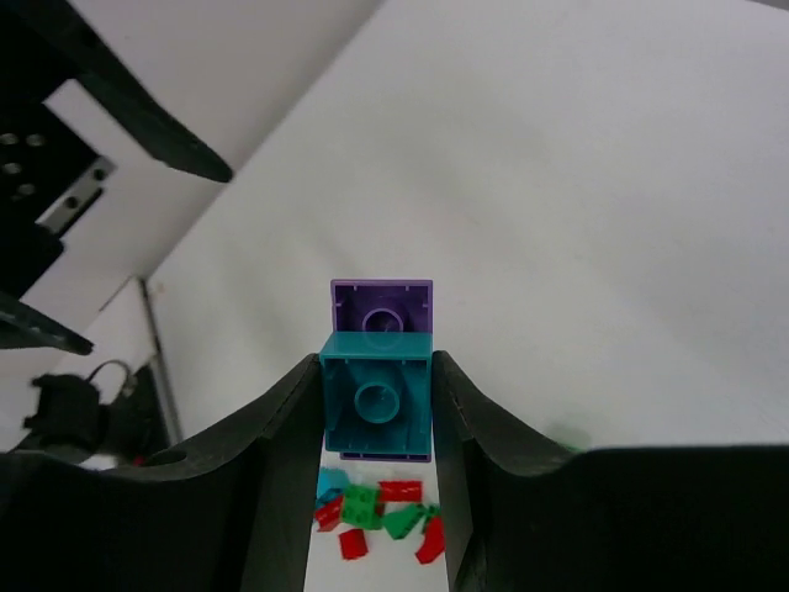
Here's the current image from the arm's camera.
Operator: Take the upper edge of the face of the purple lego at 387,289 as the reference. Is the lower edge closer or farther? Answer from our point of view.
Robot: Farther
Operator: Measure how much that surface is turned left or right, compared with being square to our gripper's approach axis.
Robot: Left by 5 degrees
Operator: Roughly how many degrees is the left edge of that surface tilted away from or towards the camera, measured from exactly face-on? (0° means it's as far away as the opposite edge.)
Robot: Away by 6 degrees
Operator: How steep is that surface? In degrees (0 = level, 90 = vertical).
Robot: 48 degrees
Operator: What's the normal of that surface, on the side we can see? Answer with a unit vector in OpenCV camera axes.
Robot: [-0.08, 0.27, -0.96]
